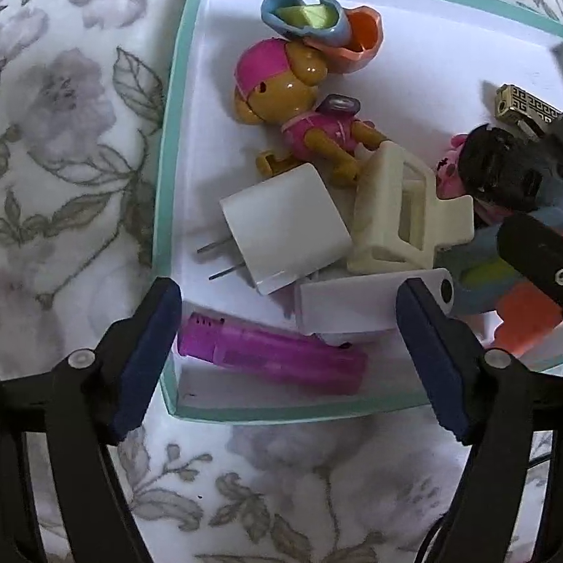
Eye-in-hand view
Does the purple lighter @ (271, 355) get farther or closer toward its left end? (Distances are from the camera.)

Closer.

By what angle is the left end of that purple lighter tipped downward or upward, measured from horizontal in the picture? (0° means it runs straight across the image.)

14° upward.

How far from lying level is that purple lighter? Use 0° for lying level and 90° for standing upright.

2°.

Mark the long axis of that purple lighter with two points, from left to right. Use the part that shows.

(179, 329) and (364, 374)

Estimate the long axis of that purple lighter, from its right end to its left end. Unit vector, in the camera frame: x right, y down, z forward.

(-0.95, -0.27, -0.14)

